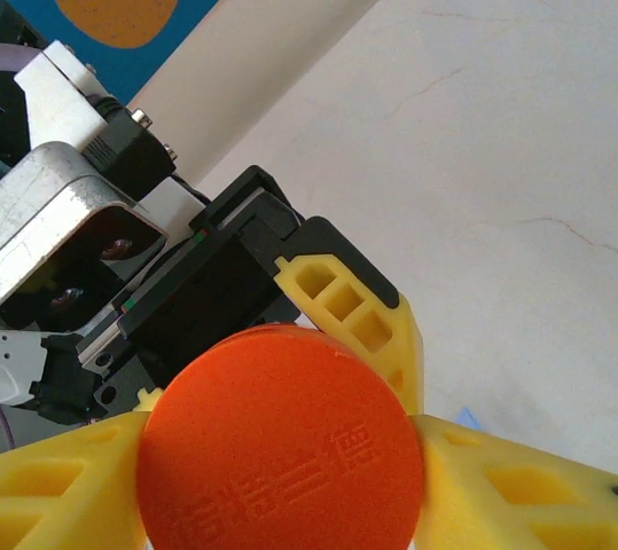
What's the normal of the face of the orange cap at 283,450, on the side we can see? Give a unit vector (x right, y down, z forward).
(0.07, -0.11, -0.99)
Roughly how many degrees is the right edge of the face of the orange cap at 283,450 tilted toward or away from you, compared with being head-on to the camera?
away by 1°
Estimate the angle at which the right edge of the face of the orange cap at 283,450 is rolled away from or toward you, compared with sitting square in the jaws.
0°
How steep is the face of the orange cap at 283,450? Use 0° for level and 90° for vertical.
40°
